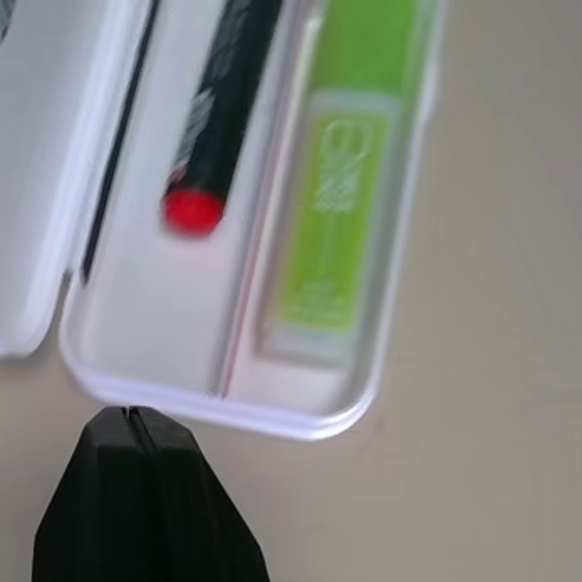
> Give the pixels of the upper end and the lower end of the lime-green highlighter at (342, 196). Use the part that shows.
(382, 0) and (308, 361)
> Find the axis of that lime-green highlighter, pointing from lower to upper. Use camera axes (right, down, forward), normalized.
[0.17, -0.92, 0.35]
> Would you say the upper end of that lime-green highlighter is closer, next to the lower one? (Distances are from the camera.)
nope
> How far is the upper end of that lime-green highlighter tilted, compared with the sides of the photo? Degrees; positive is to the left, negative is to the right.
-12
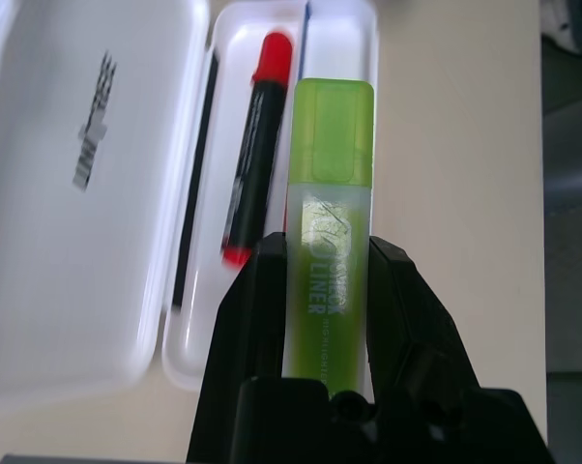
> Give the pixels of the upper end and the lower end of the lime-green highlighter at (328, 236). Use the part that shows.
(333, 78) and (323, 395)
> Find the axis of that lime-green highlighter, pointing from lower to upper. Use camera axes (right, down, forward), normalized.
[0.04, -1.00, 0.08]
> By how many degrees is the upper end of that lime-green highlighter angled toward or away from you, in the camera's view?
away from me by 4°
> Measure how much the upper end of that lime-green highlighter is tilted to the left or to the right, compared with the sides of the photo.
to the right by 2°
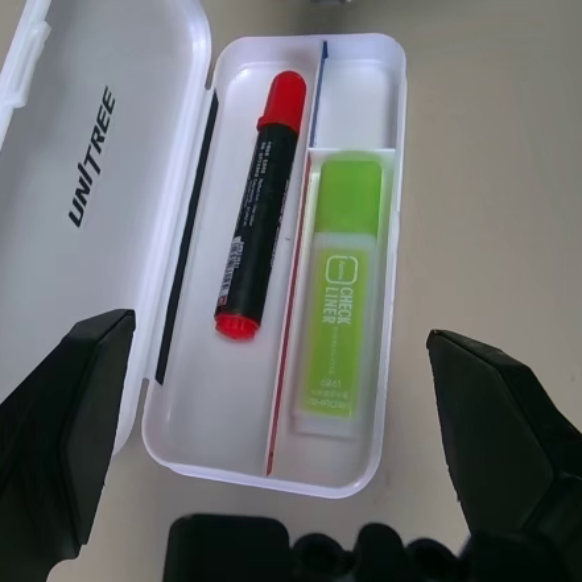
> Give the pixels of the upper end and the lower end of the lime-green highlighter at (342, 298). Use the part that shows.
(350, 157) and (332, 436)
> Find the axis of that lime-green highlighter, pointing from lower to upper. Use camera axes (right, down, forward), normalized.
[0.09, -0.94, 0.33]
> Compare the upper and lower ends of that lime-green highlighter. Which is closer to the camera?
the lower end
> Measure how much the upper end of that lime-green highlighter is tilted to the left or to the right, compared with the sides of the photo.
to the right by 4°
